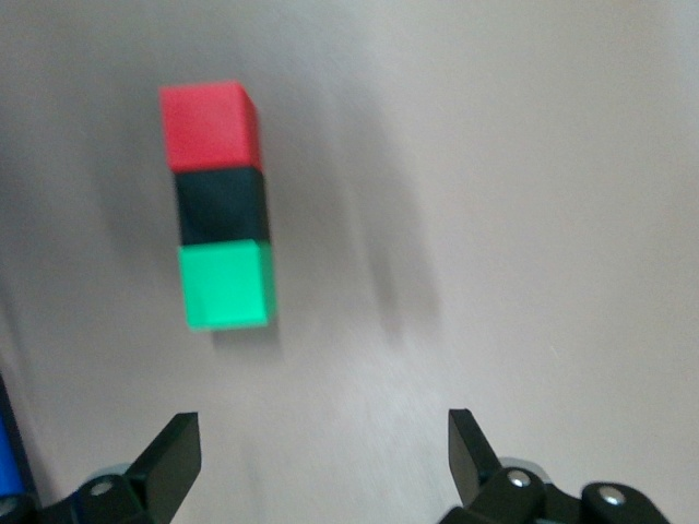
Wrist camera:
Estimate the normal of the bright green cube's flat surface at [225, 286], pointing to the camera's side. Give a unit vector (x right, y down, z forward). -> (0.03, -0.07, -1.00)
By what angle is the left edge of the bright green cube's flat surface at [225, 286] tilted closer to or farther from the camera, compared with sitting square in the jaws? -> closer to the camera by 2 degrees
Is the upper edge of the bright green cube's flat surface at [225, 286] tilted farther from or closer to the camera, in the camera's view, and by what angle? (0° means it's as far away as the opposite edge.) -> farther from the camera by 1 degree
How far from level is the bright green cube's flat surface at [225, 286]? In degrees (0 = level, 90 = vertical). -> 6 degrees
